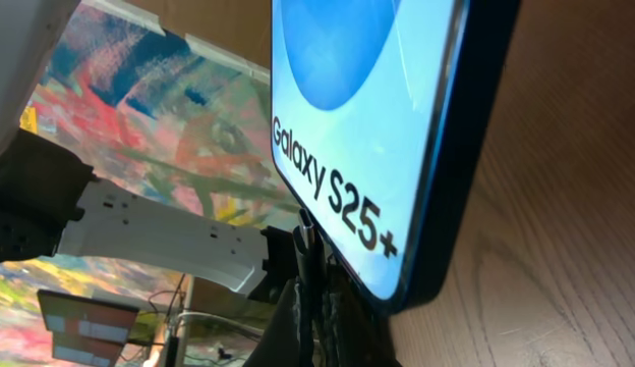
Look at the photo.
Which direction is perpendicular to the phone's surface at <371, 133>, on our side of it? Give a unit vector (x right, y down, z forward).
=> [-0.92, 0.08, -0.37]
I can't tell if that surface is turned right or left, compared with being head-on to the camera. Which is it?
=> Left.
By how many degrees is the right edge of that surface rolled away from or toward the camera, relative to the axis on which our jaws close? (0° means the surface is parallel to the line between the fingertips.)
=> Toward the camera by 69°.
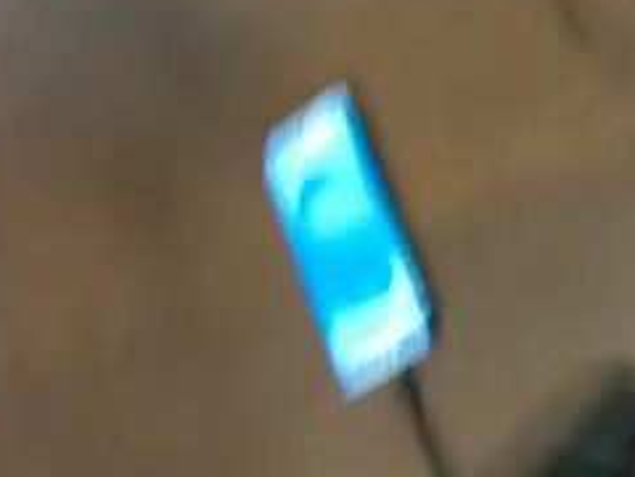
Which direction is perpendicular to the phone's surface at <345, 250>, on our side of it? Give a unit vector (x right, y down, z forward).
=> [-0.73, 0.06, -0.68]
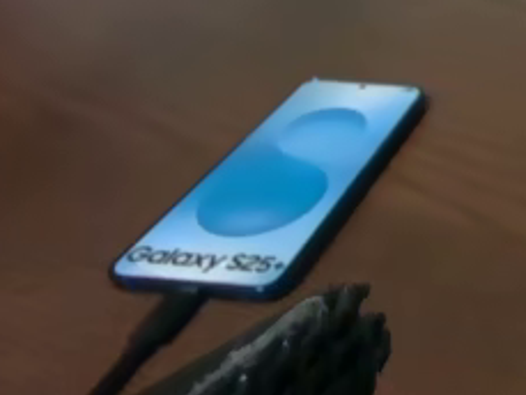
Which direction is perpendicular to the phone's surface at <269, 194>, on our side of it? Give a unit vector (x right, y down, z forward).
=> [-0.26, -0.77, -0.58]
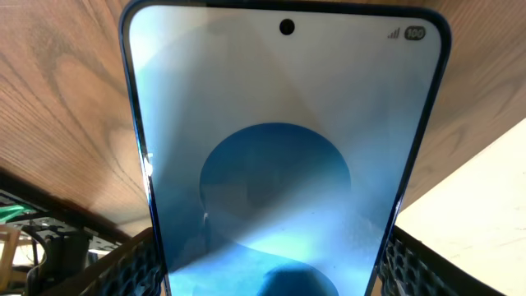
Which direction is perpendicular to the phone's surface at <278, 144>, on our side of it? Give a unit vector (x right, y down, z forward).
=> [-0.03, 0.40, -0.92]
